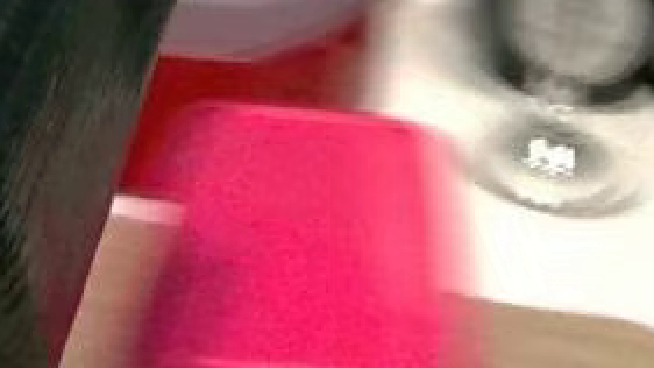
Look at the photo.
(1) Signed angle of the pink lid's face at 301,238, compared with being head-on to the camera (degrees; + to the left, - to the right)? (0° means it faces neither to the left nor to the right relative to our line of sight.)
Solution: -8
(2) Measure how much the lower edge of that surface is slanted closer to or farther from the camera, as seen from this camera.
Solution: 54 deg closer
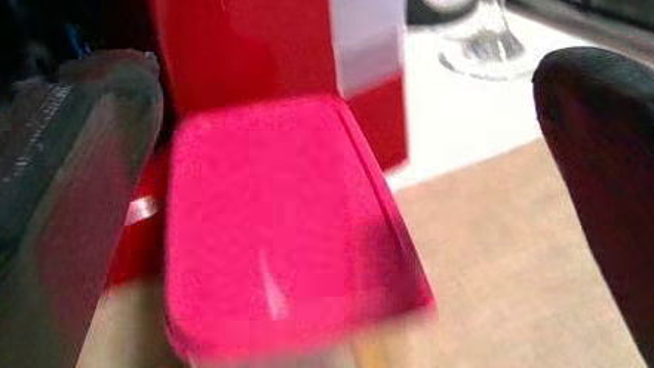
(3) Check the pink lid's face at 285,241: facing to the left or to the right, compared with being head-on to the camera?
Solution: Left
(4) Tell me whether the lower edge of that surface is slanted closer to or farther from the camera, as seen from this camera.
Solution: Closer
